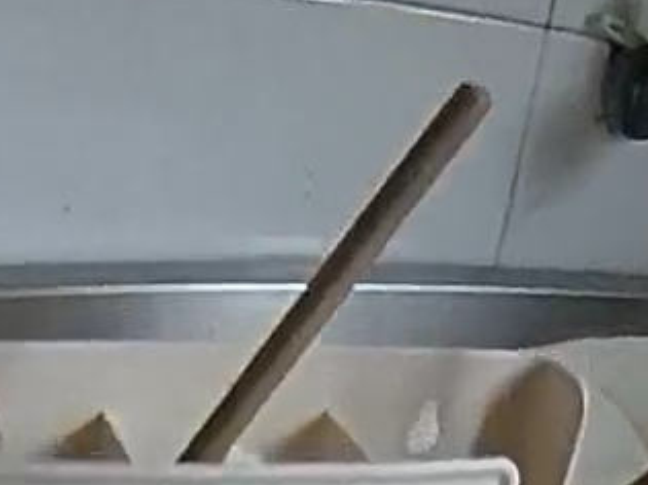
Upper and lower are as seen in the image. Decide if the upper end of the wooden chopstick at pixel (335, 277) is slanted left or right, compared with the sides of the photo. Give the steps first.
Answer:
Ends: upper (479, 86); lower (193, 469)
Result: Right
